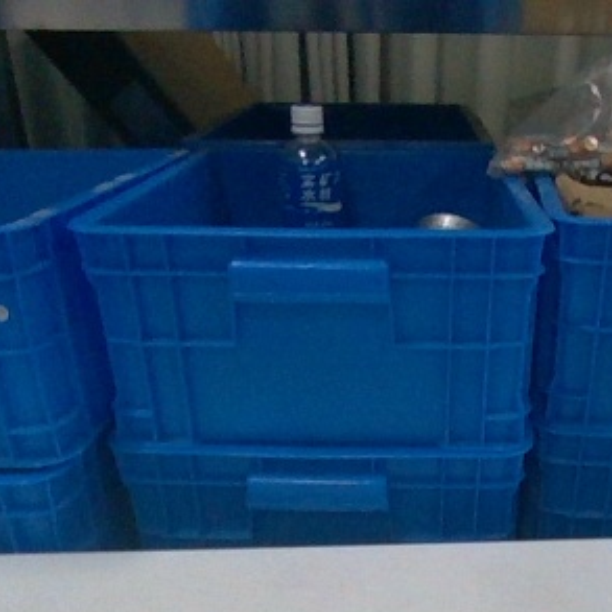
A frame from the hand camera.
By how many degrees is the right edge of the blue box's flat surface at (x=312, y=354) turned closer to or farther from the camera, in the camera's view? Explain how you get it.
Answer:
Normal (right, down, forward): x=-0.11, y=0.32, z=-0.94
Result: Closer to the camera by 6°.
